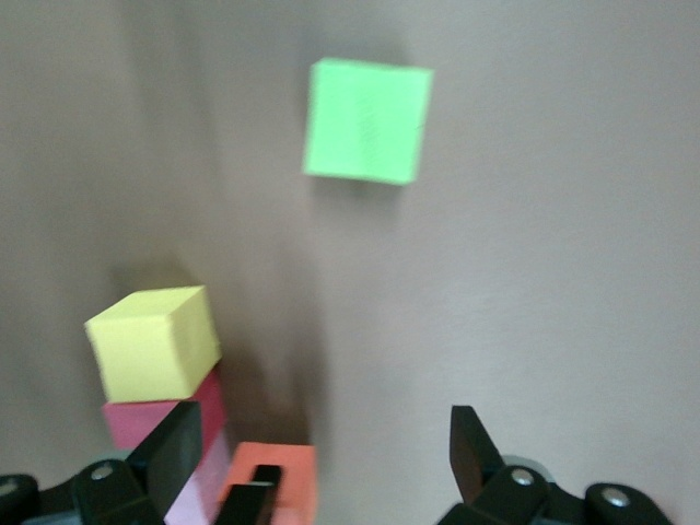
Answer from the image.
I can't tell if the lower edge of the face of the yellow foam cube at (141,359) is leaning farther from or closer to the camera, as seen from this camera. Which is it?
farther from the camera

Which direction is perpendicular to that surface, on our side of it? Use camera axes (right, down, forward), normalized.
[-0.07, 0.28, -0.96]

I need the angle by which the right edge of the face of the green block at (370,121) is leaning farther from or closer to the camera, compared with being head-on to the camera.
closer to the camera by 2°

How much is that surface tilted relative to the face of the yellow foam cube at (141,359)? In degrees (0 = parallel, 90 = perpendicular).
1°

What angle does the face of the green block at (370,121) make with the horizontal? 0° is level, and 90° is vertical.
0°

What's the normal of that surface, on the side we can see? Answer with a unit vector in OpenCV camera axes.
[-0.08, 0.29, -0.95]

